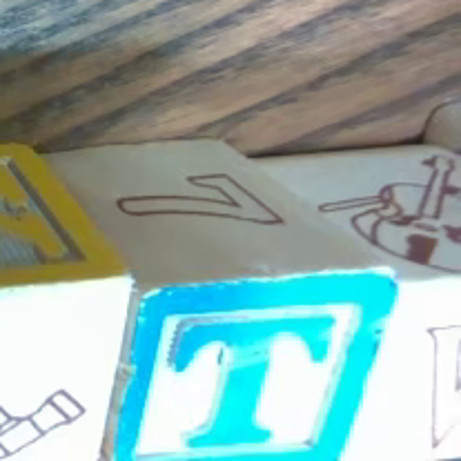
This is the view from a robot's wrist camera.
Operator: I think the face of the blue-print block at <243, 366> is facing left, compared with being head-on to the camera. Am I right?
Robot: no
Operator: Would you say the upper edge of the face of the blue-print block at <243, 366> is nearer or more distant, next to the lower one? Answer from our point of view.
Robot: nearer
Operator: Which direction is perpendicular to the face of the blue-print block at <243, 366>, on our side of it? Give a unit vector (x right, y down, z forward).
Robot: [0.53, 0.49, -0.69]
